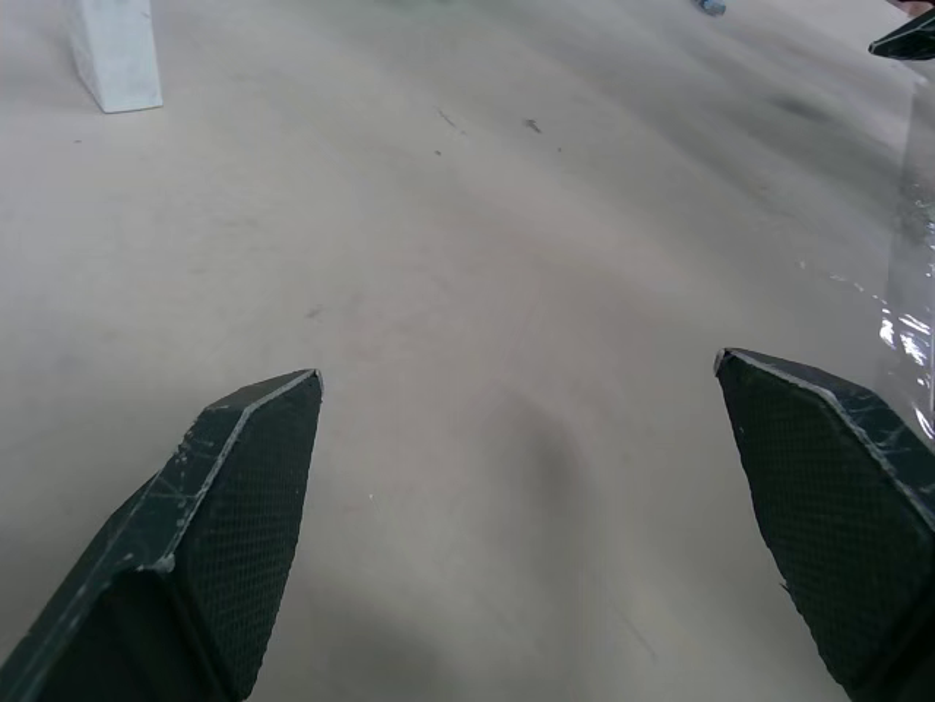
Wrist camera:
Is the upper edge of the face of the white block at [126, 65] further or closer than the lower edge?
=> Closer
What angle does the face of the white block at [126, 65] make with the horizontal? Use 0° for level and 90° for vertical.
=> 85°
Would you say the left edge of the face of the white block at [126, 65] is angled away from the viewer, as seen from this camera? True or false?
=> False
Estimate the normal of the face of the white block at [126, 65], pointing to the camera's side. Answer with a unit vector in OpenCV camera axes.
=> (0.68, 0.64, -0.36)
